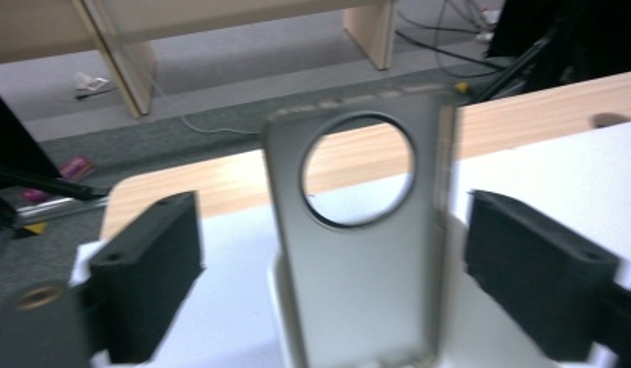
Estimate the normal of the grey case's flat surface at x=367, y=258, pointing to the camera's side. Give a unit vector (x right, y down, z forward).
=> x=0.23, y=0.28, z=-0.93
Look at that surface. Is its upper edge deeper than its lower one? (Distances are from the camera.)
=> no
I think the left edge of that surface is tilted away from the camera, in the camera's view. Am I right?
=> no
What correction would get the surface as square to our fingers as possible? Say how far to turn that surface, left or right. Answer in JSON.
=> {"turn": "left", "degrees": 12}
